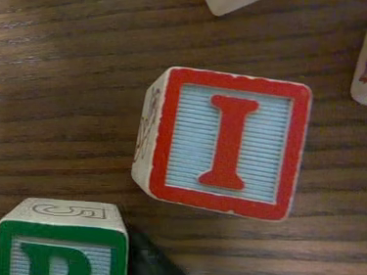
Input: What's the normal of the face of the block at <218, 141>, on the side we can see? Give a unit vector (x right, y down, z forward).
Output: (0.25, -0.02, -0.97)
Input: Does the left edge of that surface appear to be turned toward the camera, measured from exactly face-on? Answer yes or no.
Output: yes
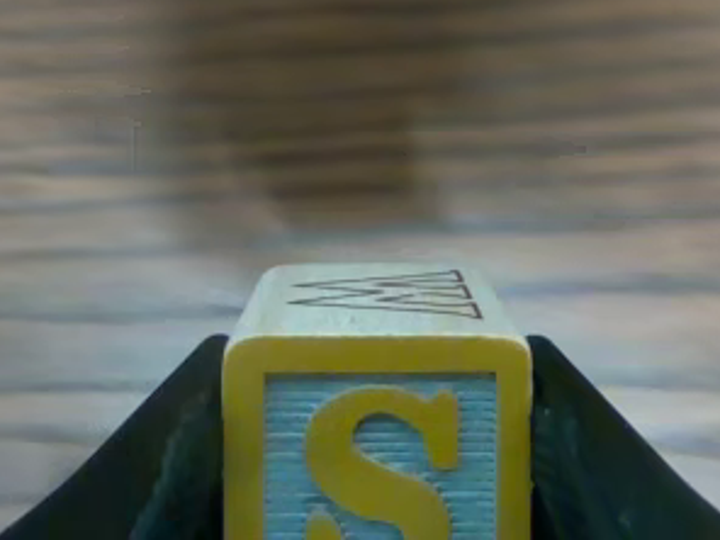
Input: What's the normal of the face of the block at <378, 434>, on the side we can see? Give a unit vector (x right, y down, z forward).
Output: (0.02, 0.13, -0.99)
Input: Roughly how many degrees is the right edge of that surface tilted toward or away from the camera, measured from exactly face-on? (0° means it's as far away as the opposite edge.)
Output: 2° away
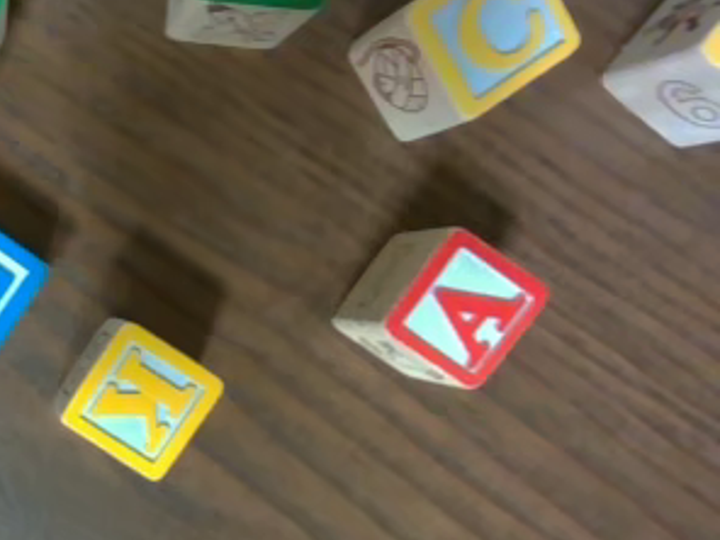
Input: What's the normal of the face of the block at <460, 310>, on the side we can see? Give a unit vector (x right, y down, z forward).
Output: (0.41, 0.01, -0.91)
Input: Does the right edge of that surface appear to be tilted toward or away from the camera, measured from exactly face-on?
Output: away
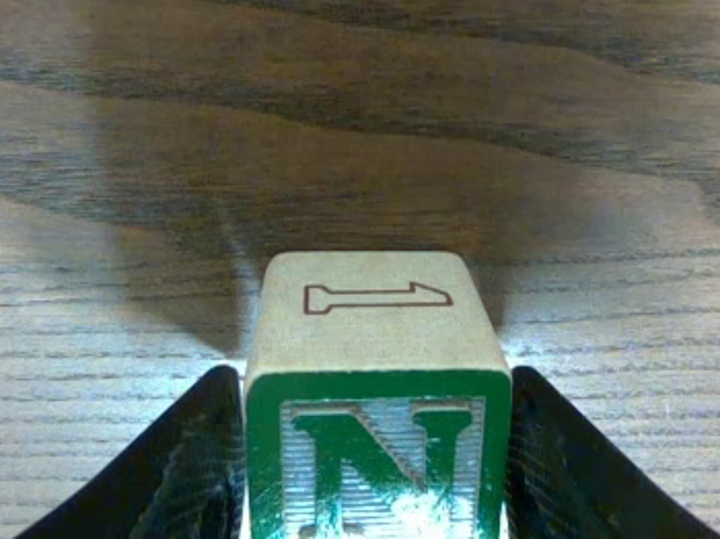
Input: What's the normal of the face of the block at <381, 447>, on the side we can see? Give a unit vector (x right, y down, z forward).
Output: (0.08, 0.39, -0.92)
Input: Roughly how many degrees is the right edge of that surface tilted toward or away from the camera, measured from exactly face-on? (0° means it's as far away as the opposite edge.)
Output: 8° away
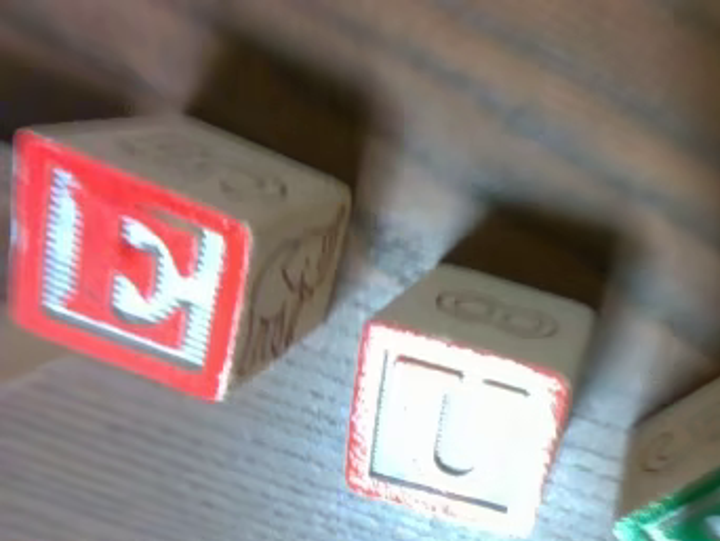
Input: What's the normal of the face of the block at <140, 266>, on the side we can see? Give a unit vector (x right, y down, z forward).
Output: (-0.42, 0.27, -0.87)
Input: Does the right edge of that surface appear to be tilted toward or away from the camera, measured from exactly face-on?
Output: toward
